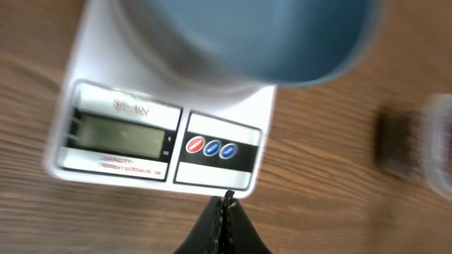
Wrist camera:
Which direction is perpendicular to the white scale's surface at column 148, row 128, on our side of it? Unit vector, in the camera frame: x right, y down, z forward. x=0.43, y=0.06, z=-0.90
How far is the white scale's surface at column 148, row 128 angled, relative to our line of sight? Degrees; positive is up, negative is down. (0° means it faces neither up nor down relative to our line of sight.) -4
